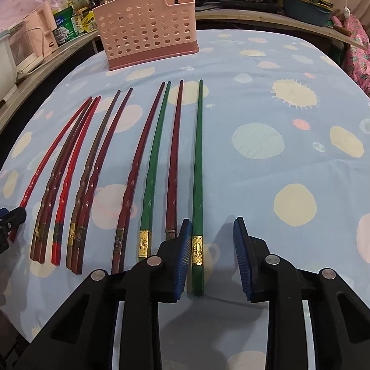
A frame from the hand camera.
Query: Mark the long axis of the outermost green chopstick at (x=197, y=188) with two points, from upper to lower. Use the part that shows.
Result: (x=201, y=79) and (x=197, y=296)
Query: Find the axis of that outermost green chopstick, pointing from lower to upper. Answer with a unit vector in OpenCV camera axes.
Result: [0.05, -0.86, 0.50]
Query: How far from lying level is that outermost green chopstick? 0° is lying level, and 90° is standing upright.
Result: 0 degrees
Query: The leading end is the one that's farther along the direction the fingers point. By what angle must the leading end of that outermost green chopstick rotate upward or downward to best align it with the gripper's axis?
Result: turn it downward by 43 degrees
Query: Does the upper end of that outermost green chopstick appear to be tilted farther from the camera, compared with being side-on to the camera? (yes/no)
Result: yes
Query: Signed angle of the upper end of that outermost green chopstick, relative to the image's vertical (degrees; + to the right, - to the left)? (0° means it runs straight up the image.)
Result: 1
